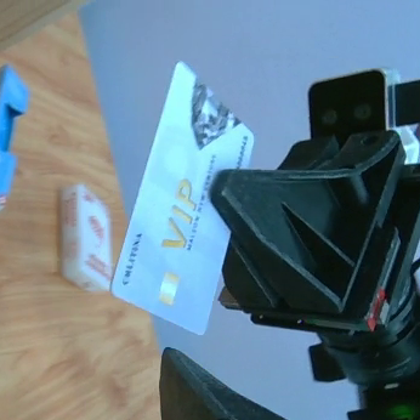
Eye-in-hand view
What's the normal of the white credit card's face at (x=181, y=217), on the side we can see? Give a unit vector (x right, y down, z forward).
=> x=0.80, y=-0.03, z=-0.60
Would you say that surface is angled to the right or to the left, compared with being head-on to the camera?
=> Right
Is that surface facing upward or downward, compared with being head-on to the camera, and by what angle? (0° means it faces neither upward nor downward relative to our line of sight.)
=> 2° up
